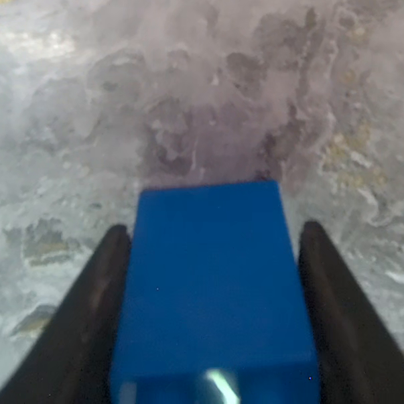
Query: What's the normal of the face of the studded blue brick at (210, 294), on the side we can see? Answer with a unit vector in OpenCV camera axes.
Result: x=-0.04, y=-0.77, z=-0.64
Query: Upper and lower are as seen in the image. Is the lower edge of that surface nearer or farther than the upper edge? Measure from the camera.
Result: Nearer.
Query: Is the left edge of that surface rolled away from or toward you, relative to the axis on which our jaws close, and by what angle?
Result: Away from me by 2°.
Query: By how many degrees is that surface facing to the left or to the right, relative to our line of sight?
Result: To the left by 3°.
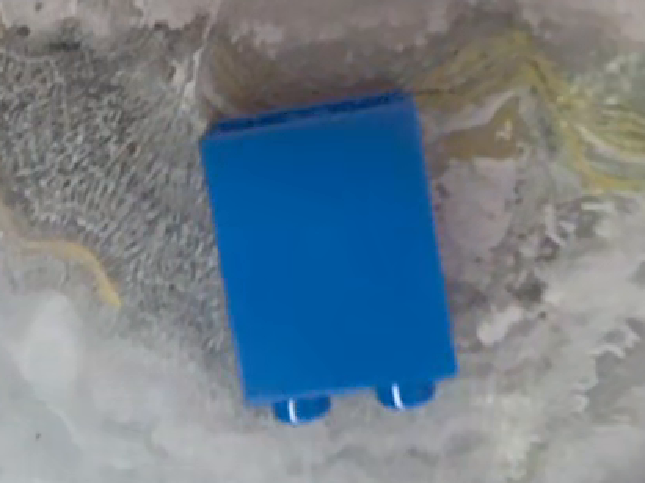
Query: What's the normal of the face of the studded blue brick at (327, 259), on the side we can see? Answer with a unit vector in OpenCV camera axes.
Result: x=0.01, y=0.26, z=-0.97
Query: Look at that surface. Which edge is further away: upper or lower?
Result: The lower edge.
